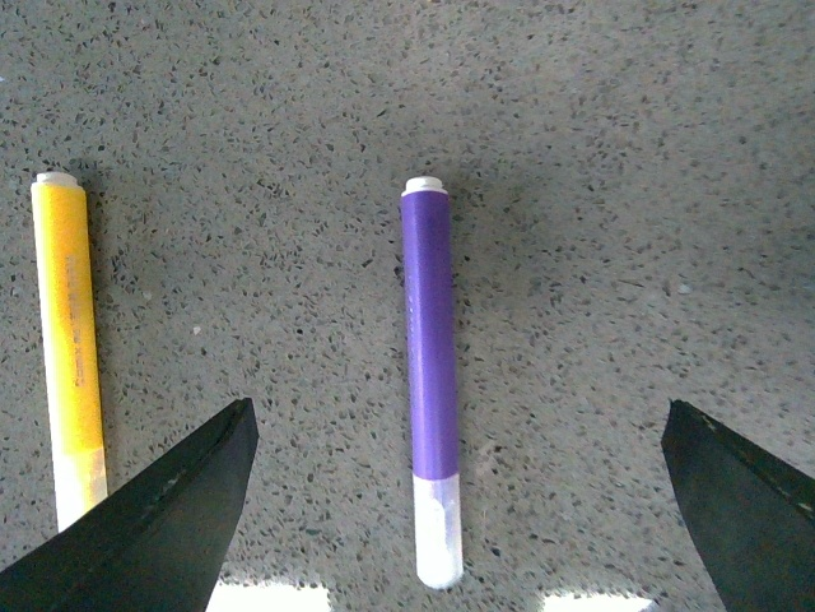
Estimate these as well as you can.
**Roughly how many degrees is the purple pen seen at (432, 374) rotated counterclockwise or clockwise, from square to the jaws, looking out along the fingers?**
4 deg counterclockwise

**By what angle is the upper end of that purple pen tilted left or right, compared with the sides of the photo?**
2 deg left

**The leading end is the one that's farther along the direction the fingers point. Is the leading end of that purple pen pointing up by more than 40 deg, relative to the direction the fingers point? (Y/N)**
Y

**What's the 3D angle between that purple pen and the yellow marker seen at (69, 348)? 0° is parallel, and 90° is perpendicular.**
3 deg

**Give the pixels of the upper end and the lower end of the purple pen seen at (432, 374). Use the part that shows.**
(425, 177) and (439, 588)

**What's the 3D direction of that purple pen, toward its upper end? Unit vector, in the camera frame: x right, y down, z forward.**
(-0.04, -1.00, 0.02)

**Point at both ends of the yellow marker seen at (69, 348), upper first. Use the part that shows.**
(53, 172) and (85, 524)

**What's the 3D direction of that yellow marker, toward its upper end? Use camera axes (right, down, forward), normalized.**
(-0.09, -1.00, 0.01)

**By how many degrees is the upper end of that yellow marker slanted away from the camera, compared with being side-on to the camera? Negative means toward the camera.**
-1

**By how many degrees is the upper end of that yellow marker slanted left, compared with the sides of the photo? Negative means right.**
5

